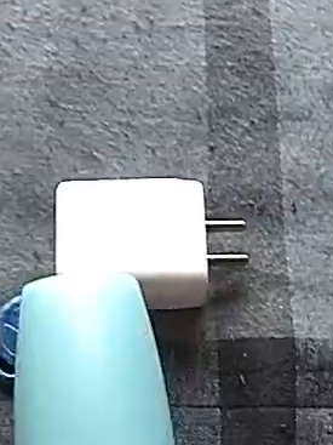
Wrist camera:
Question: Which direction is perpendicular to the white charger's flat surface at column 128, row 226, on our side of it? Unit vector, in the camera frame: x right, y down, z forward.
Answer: (0.05, -0.42, -0.91)

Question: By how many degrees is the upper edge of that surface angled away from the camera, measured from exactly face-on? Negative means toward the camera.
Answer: 24

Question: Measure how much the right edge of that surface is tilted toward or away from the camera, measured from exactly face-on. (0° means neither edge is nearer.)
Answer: 0 degrees

